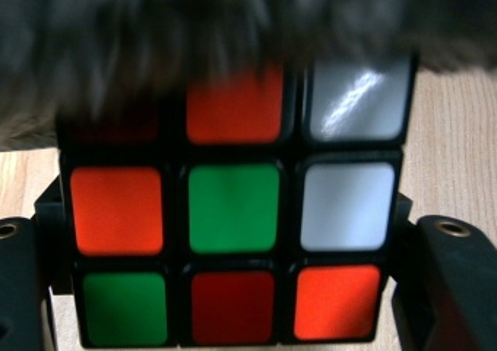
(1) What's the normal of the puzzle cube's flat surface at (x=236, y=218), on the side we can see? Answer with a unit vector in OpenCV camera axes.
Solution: [0.16, 0.25, -0.95]
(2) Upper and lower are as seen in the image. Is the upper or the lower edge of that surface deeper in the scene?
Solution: lower
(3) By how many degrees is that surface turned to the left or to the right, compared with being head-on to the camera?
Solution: right by 8 degrees
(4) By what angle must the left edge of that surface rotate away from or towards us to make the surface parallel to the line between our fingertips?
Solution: turn it towards us by 1 degree
